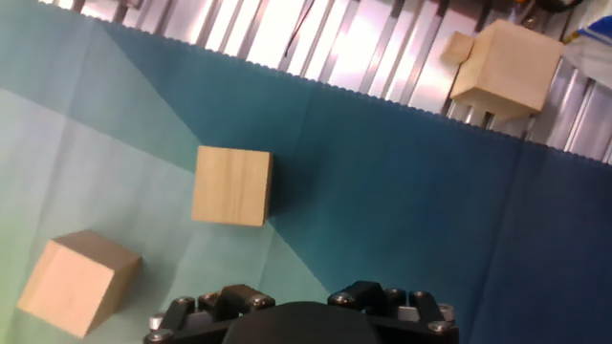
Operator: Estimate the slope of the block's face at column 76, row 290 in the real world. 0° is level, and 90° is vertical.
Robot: 1°
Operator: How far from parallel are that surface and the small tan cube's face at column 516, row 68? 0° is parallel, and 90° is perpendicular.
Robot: 4°
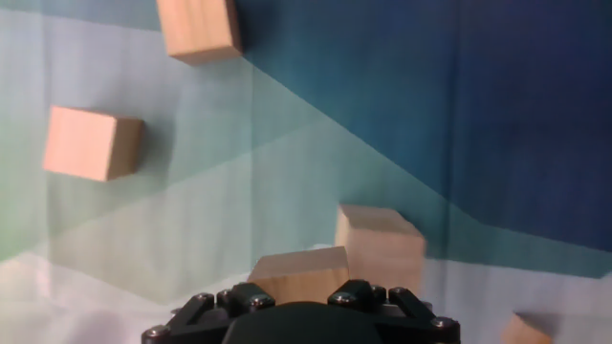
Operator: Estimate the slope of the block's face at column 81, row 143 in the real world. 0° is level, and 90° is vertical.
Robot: 8°
